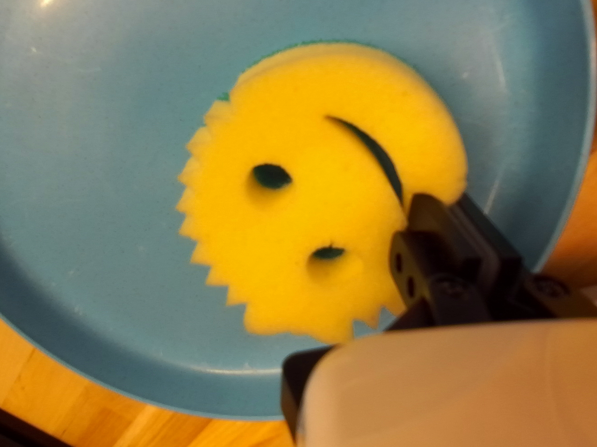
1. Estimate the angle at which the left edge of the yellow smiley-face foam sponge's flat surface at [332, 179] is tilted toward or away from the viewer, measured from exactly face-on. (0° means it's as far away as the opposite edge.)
0°
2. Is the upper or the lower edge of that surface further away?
lower
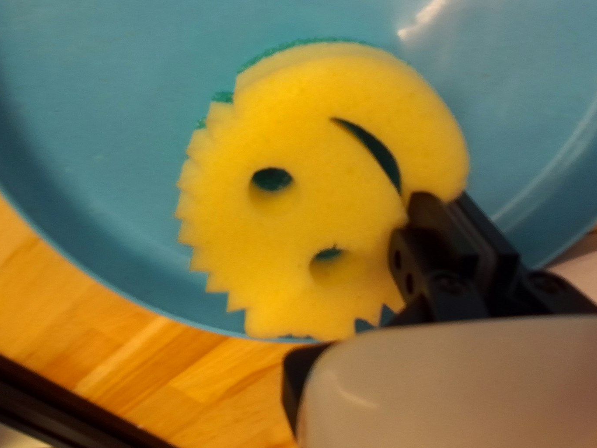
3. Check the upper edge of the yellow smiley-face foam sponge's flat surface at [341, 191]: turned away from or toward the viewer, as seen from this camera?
toward
